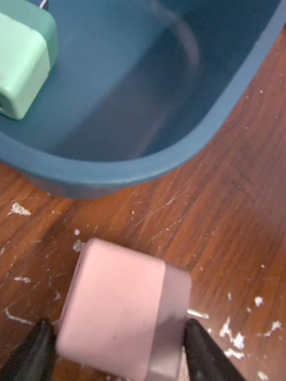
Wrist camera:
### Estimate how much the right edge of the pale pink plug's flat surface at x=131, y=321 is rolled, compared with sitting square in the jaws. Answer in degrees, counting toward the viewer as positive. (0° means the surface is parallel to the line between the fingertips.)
-7

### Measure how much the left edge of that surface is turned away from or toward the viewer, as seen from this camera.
11° toward the viewer

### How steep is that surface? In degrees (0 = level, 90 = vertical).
6°

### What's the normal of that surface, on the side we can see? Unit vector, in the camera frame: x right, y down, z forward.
x=0.24, y=-0.21, z=-0.95

